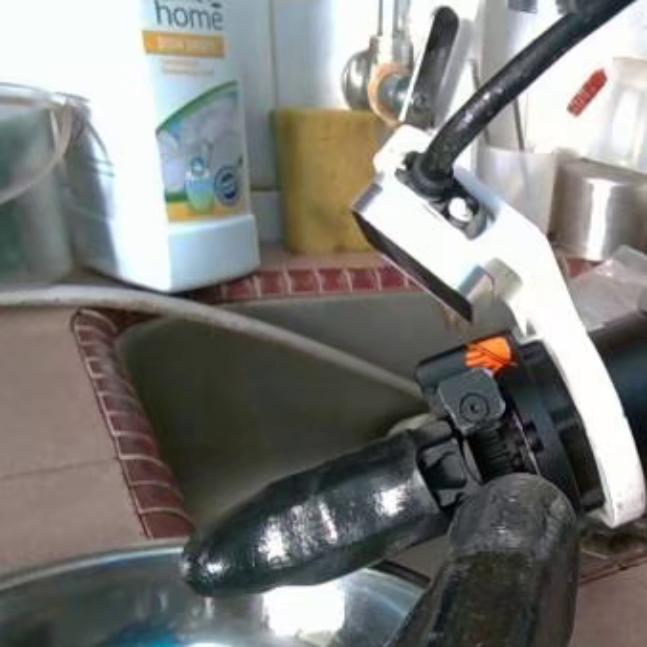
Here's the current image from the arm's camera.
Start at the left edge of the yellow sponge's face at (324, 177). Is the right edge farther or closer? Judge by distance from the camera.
Farther
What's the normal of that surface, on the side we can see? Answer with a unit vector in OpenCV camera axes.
(0.32, 0.26, -0.91)
